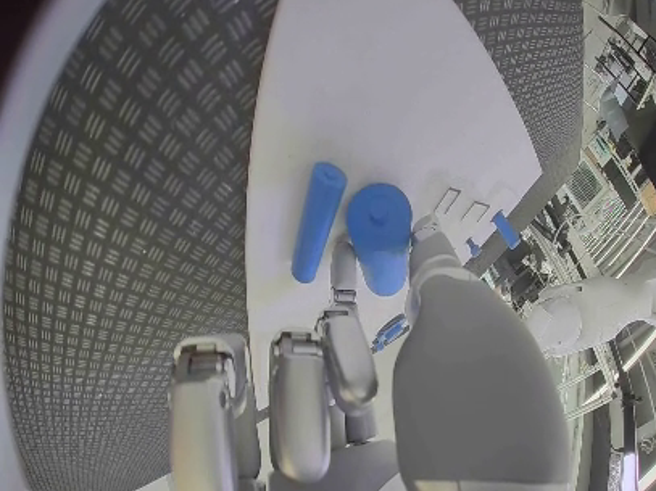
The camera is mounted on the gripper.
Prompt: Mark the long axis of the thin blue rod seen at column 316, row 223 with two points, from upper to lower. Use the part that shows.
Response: column 334, row 165 and column 300, row 281

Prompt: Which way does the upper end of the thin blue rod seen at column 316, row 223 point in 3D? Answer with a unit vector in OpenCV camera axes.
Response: [0.30, -0.71, -0.64]

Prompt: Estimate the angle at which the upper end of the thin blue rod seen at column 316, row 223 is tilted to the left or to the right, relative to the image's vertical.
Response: Right by 16°.

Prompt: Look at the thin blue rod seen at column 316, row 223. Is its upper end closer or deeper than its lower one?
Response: Closer.

